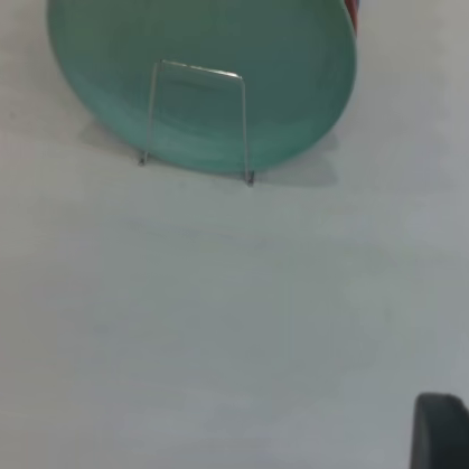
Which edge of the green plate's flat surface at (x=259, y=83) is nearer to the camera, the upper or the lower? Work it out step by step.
Normal (right, down, forward): x=-0.13, y=0.35, z=-0.93
Result: upper
